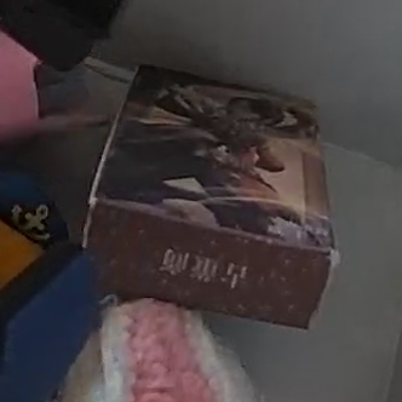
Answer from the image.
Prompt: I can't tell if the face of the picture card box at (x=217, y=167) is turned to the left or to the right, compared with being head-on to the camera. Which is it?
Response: To the right

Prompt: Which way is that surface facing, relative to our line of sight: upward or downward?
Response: Upward

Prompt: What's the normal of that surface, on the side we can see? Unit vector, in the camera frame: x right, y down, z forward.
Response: x=0.17, y=-0.83, z=-0.52

